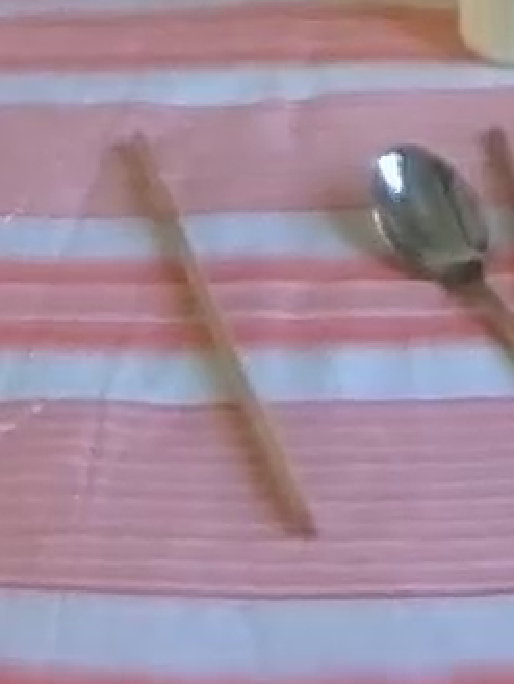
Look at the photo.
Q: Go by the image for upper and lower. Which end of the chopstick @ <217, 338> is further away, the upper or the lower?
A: the upper end
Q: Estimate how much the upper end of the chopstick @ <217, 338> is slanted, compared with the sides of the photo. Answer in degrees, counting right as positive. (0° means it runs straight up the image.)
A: -24
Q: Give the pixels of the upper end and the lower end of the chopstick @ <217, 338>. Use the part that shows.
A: <129, 134> and <311, 537>
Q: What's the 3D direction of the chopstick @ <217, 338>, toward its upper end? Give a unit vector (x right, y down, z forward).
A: (-0.30, -0.63, 0.71)
